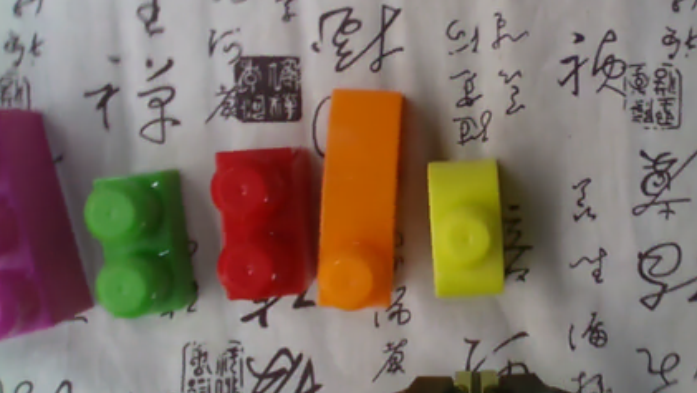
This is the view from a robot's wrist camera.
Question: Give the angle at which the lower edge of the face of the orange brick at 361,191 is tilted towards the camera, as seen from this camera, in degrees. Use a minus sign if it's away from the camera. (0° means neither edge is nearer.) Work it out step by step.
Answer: Normal (right, down, forward): x=-0.08, y=-0.18, z=-0.98
Result: 11

